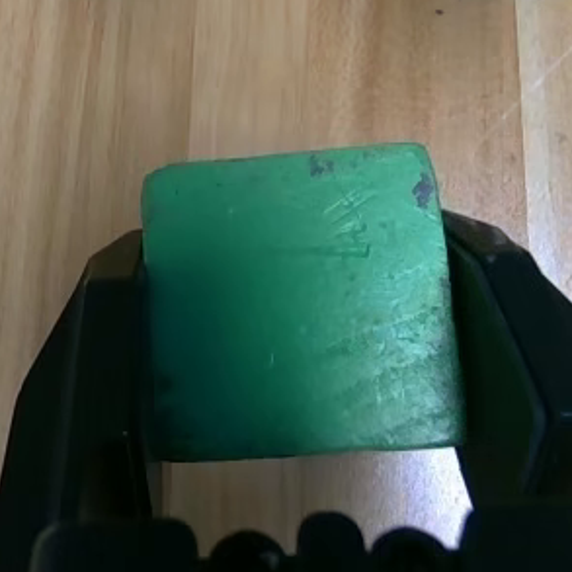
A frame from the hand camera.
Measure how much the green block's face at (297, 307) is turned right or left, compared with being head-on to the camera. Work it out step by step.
Normal (right, down, forward): [0.02, -0.12, -0.99]
Result: 2° right
